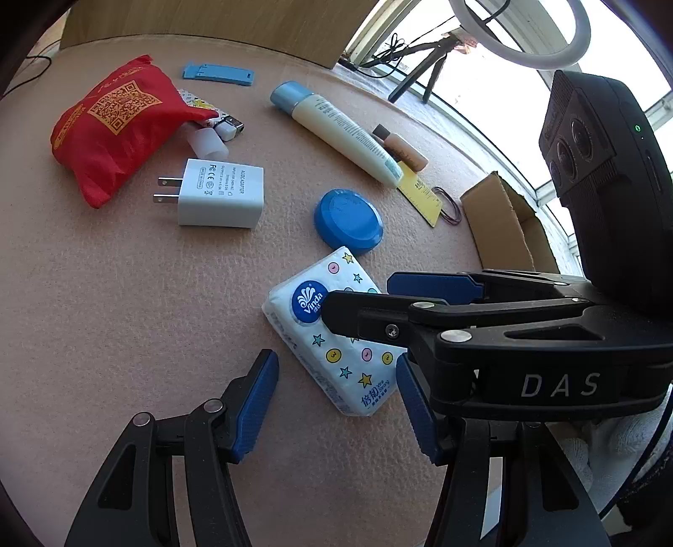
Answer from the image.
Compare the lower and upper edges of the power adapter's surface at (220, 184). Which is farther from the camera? the upper edge
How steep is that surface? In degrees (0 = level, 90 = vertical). 1 degree
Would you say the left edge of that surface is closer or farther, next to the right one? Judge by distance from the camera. closer
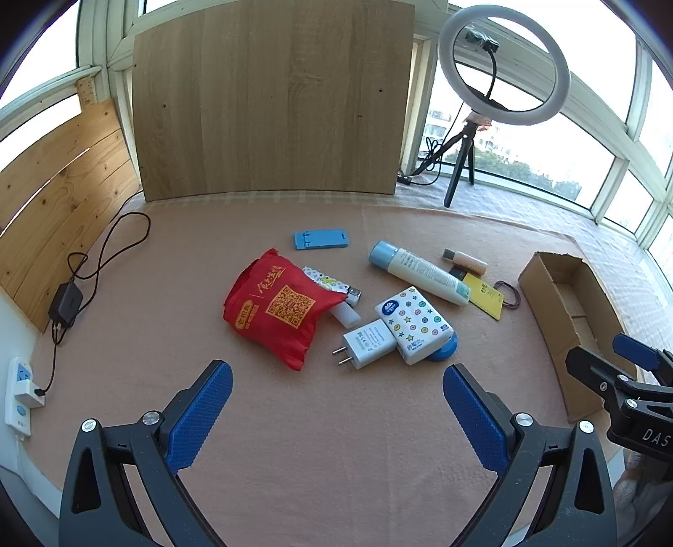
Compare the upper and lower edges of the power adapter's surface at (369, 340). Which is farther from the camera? the upper edge
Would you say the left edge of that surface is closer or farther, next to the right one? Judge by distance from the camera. closer
